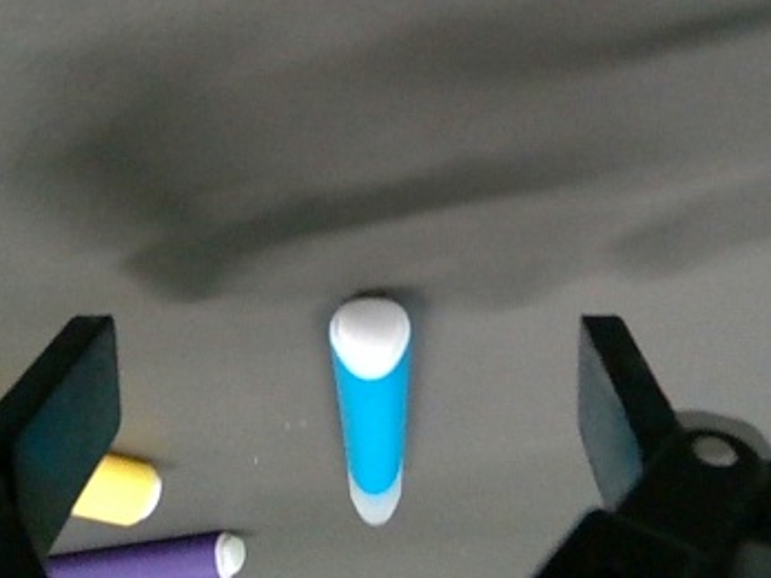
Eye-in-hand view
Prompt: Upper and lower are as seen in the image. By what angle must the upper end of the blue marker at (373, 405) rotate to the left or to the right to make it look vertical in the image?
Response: Turn it 2 deg to the right.

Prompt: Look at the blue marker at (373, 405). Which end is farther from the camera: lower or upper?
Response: The lower end.

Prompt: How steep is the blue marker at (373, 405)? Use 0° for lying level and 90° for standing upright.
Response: 4 deg.

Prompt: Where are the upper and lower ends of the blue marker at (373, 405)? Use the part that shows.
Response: (369, 295) and (378, 526)

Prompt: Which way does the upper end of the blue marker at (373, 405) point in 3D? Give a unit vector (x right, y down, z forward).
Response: (0.00, -0.47, -0.88)

